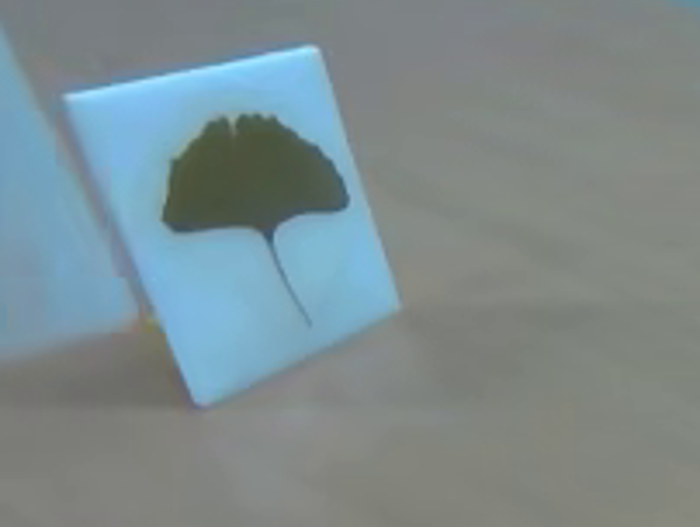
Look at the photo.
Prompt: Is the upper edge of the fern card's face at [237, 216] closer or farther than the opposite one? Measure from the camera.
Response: closer

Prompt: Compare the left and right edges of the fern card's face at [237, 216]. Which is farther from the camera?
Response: right

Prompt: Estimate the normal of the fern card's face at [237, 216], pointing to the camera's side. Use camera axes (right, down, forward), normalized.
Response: (0.59, 0.25, -0.77)

